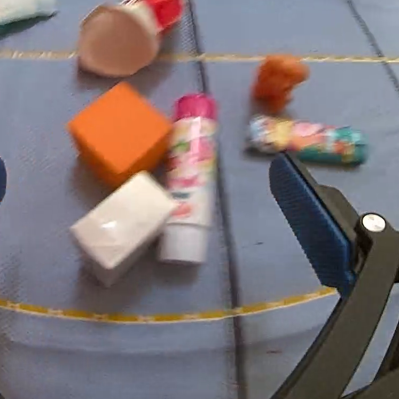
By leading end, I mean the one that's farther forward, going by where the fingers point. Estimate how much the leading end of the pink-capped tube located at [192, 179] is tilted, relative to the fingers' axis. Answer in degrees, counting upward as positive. 35
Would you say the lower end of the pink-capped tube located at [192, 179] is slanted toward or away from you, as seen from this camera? toward me
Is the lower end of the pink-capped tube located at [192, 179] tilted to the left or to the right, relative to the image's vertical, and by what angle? to the left by 3 degrees
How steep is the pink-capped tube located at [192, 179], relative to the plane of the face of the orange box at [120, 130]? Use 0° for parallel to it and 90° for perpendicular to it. 0 degrees
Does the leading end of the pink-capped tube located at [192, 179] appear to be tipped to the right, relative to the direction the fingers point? yep
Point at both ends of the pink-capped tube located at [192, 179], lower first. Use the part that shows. [185, 264] and [195, 93]
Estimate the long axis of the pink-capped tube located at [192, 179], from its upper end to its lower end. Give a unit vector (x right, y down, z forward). (-0.04, 0.96, -0.28)
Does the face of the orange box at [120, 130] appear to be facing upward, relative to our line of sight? yep
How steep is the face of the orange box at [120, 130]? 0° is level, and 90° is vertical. 1 degree
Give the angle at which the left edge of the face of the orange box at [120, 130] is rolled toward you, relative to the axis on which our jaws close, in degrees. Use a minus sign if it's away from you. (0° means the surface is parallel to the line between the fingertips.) 0
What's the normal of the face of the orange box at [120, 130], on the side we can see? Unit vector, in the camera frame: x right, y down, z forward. (0.17, -0.28, -0.95)
